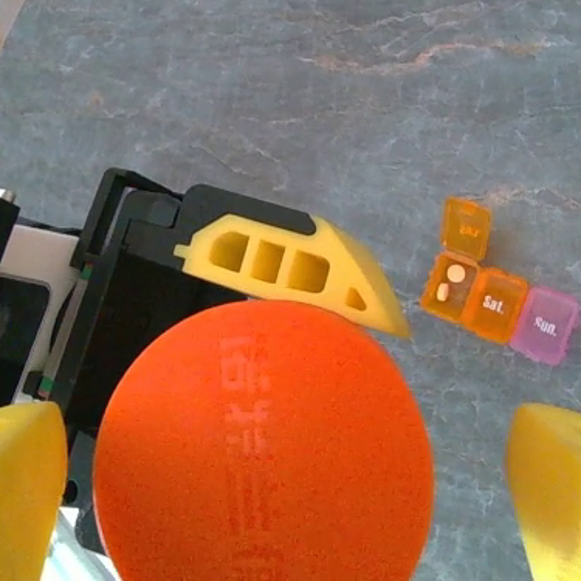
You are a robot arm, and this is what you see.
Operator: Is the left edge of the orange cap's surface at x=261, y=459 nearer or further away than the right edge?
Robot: Further away
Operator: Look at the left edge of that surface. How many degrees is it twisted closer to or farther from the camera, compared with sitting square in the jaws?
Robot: Farther by 6 degrees
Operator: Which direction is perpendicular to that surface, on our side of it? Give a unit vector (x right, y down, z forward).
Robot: [-0.10, -0.09, -0.99]
